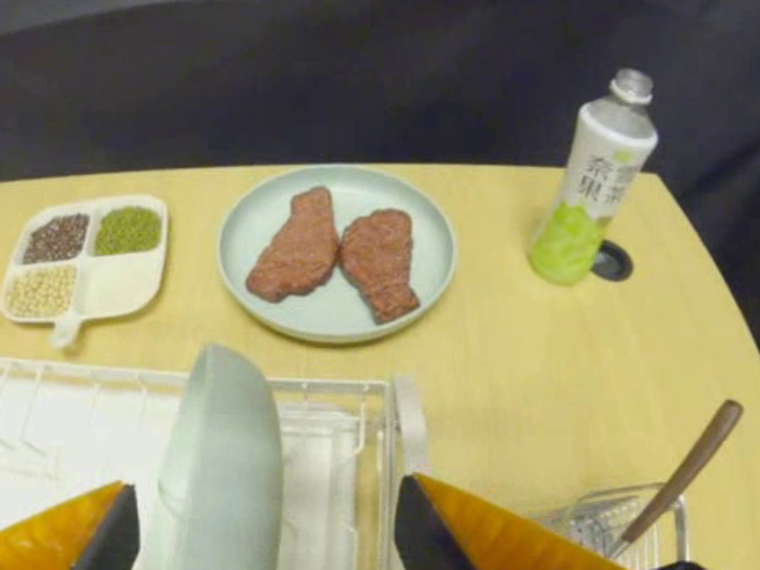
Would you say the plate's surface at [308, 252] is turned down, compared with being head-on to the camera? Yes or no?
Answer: no
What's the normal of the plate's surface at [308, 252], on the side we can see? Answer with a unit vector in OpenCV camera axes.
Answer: (0.04, -0.64, -0.77)
